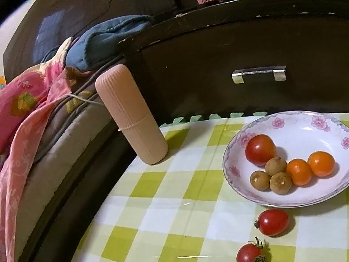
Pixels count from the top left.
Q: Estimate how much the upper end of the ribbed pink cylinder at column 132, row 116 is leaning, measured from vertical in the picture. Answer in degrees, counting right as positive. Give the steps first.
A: Ends: upper column 107, row 69; lower column 160, row 162
Result: -30
